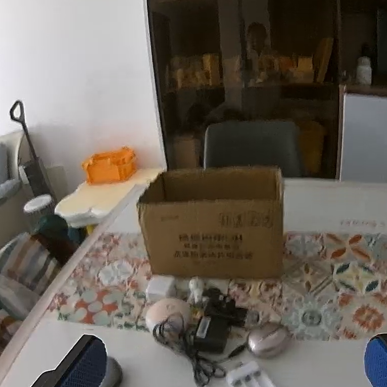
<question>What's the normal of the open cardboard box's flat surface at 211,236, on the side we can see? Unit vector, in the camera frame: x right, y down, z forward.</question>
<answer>(-0.23, 0.43, -0.88)</answer>
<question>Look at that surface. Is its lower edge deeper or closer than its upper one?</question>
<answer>deeper</answer>
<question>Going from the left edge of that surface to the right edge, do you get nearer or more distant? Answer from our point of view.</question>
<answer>nearer</answer>
